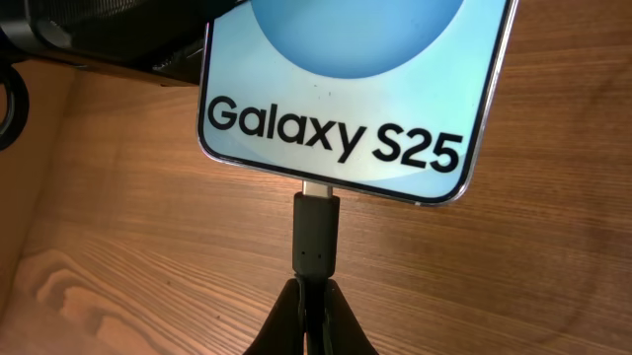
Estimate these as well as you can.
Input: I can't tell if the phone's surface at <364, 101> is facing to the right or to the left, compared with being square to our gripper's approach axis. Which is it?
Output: left
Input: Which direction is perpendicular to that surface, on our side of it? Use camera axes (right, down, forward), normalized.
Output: [-0.22, 0.05, -0.97]
